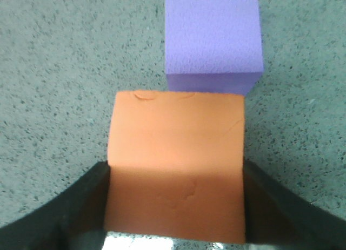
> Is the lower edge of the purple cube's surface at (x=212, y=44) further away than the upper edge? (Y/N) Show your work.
Normal (right, down, forward): (-0.06, -0.21, -0.98)
Result: N
